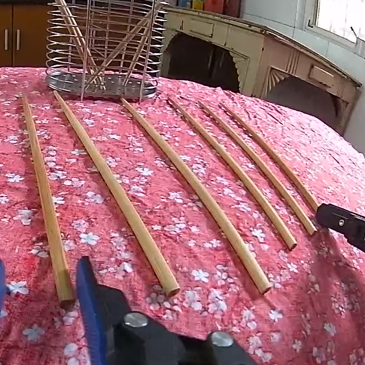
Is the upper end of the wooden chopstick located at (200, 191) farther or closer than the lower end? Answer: Farther
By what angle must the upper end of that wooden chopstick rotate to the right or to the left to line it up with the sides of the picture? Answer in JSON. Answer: {"turn": "right", "degrees": 37}
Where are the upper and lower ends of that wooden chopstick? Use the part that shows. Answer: (121, 99) and (266, 291)
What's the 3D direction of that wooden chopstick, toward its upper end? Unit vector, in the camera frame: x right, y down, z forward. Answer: x=-0.46, y=-0.59, z=0.66
